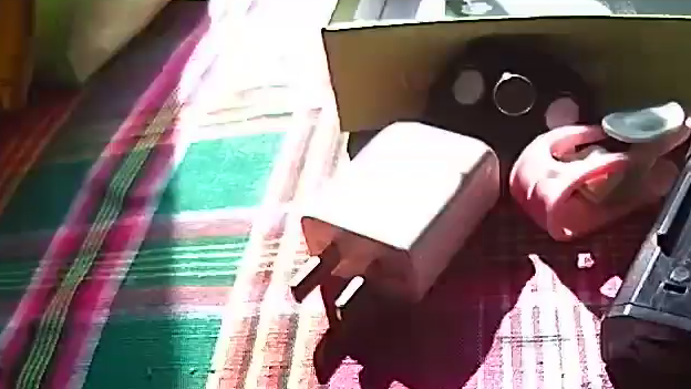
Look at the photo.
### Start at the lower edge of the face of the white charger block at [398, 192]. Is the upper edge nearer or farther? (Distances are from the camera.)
Farther

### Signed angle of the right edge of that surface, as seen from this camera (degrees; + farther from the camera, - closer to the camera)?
-11

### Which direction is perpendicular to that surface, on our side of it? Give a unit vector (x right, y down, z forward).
[-0.19, -0.74, -0.64]

